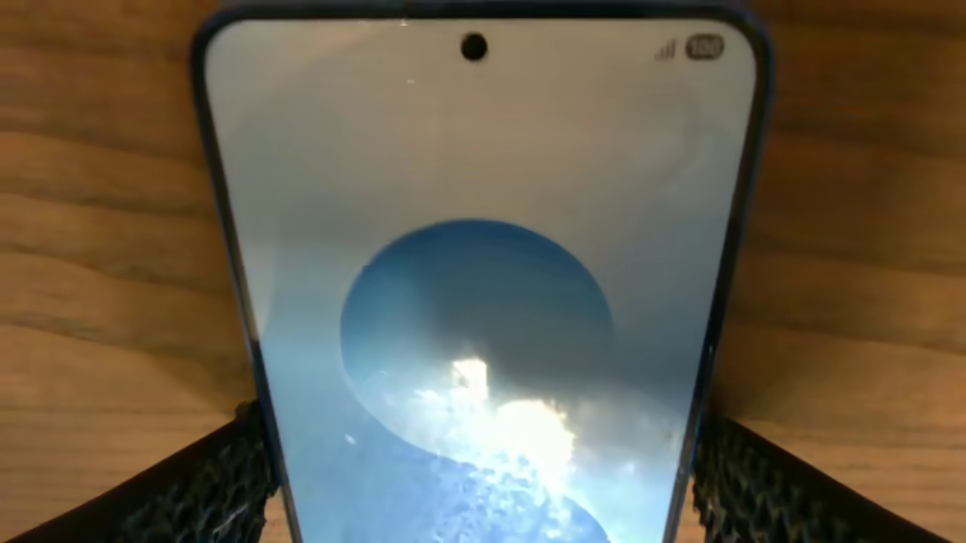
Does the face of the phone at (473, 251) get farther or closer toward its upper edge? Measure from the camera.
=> closer
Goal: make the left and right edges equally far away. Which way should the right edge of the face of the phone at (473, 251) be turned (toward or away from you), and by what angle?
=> turn it 1 degree away from me
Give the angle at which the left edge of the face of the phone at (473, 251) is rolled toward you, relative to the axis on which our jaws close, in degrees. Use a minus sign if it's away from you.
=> 0
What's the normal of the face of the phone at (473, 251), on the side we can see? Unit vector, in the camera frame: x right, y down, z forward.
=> [0.00, 0.35, -0.94]
